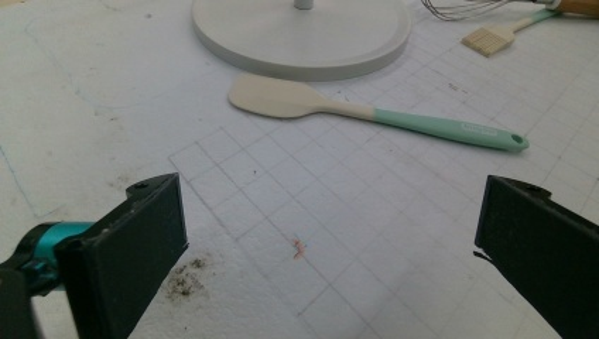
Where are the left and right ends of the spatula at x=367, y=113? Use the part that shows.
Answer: x=229, y=88 and x=528, y=144
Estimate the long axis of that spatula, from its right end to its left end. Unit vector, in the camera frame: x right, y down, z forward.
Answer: [-0.97, -0.21, 0.14]
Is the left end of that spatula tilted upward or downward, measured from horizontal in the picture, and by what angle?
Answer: up by 11 degrees
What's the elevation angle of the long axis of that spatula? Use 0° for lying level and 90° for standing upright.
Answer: 2 degrees
